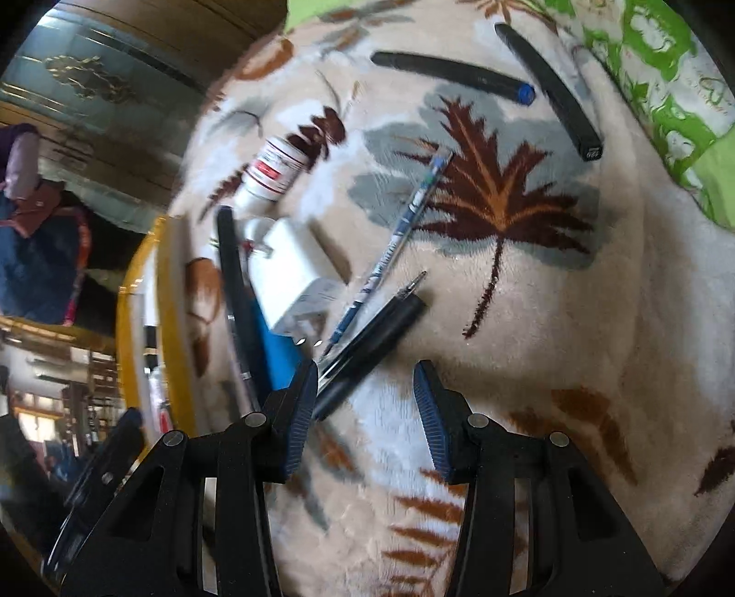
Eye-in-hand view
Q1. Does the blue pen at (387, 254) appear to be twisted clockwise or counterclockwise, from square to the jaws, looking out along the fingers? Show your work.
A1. Ends: upper (450, 150); lower (324, 360)
Axis, lower to upper (right, down, forward): x=0.52, y=-0.85, z=-0.07
Fingers: x=-0.02, y=-0.25, z=0.97
Result: CW

